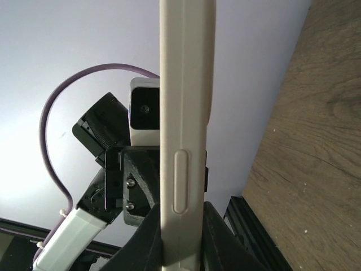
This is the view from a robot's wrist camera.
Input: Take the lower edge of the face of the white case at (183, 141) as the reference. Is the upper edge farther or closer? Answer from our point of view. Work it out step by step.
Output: Normal (right, down, forward): x=0.03, y=0.21, z=-0.98
Result: closer
